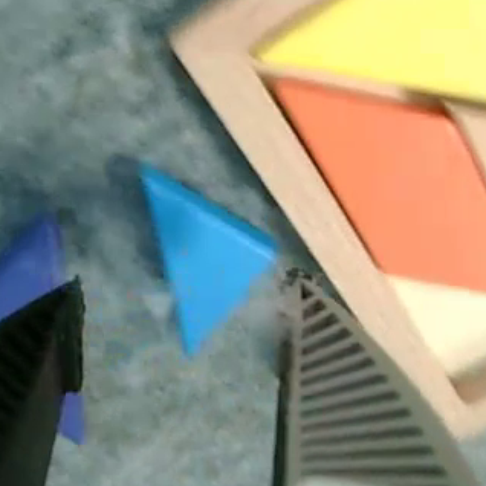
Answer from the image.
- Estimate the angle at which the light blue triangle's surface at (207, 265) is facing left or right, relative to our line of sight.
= Right by 3 degrees.
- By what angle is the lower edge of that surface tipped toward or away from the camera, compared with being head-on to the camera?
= Away from the camera by 34 degrees.
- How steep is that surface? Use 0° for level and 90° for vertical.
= 3 degrees.
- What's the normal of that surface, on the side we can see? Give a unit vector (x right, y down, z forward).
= (0.09, 0.53, -0.84)
